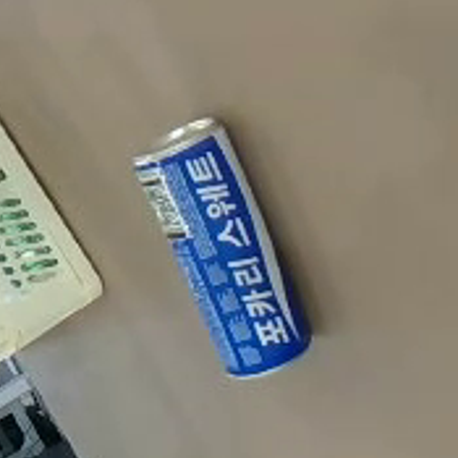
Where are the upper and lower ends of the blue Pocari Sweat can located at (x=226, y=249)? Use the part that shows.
(x=173, y=130) and (x=274, y=370)

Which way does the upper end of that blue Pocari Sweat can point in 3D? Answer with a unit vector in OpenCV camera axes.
[-0.38, -0.90, -0.23]

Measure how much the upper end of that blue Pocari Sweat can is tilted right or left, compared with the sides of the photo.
23 degrees left.

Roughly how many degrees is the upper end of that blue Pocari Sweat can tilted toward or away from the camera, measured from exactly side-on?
15 degrees toward.

